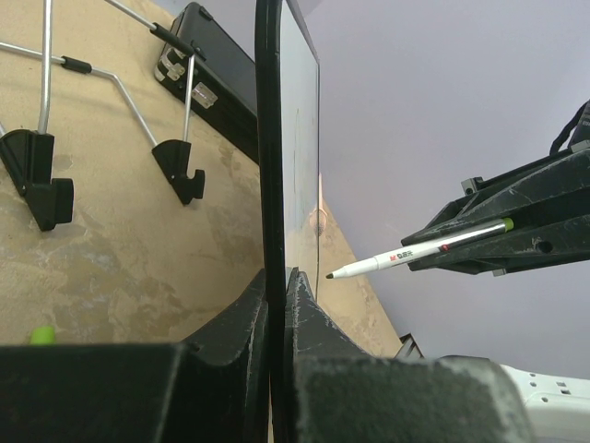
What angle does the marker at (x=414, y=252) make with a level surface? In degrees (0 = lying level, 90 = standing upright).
57 degrees
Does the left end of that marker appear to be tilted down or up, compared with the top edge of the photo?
down
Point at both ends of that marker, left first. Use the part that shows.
(x=326, y=277) and (x=513, y=223)
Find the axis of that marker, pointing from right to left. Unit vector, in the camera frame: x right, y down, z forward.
(-0.96, 0.26, -0.06)
